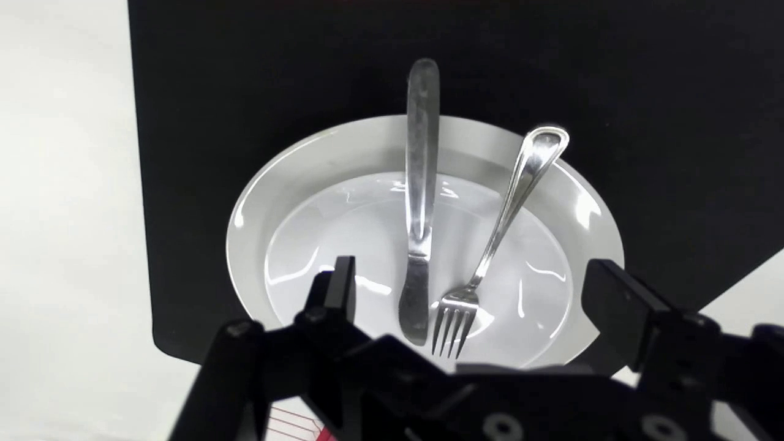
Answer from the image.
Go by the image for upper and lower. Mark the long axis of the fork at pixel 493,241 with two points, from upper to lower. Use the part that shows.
553,124 and 435,355

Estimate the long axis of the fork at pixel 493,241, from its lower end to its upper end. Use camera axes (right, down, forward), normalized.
(0.18, -0.69, -0.70)

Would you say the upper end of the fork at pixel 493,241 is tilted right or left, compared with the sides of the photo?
Right

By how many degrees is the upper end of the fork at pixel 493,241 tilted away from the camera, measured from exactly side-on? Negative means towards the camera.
-46

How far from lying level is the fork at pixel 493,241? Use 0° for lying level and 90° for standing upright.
5 degrees

